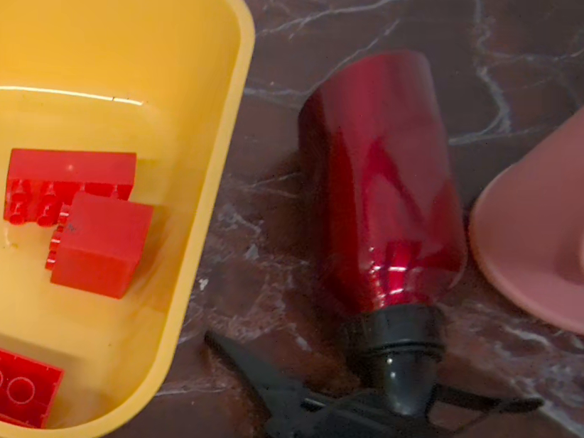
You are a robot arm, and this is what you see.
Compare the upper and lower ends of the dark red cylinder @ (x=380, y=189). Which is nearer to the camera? The lower end.
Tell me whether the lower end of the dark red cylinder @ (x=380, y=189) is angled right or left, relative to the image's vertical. Right.
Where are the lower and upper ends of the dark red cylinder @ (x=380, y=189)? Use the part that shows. (x=401, y=311) and (x=359, y=60)
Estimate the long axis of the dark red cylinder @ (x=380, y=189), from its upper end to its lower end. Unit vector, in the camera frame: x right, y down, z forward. [0.18, 0.83, -0.52]
